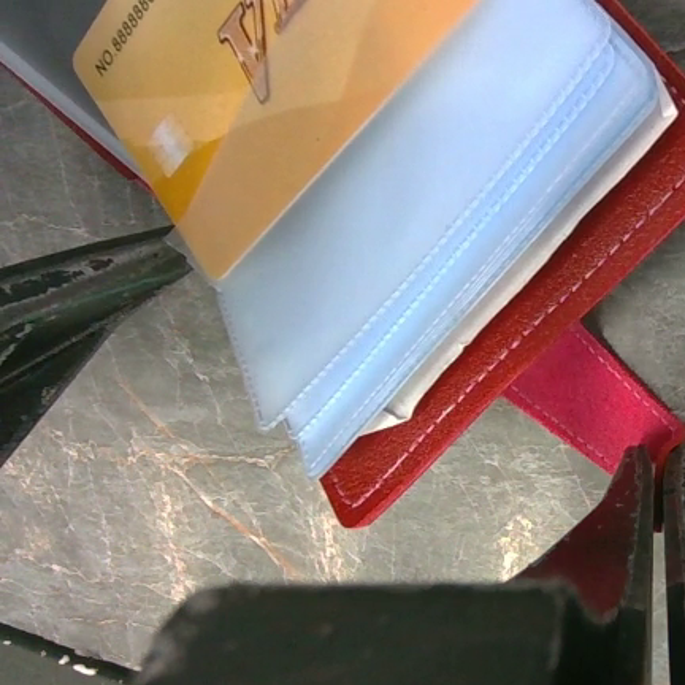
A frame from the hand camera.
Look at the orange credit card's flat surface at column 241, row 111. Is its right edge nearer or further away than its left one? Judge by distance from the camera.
nearer
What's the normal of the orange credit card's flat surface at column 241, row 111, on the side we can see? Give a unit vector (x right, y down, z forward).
[-0.69, 0.16, -0.71]
